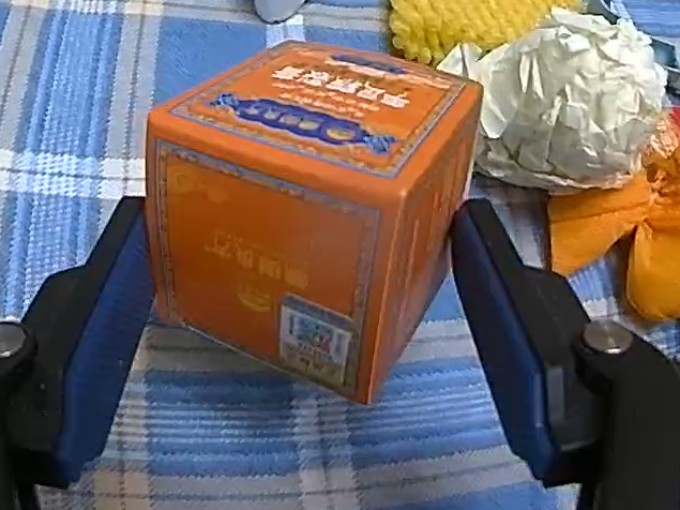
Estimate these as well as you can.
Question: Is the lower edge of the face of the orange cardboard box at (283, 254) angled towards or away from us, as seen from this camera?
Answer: away

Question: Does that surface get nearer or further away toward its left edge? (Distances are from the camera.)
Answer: further away

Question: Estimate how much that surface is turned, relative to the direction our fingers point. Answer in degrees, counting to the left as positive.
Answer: 24

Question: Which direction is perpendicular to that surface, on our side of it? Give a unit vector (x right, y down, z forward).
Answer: x=-0.37, y=0.50, z=-0.78

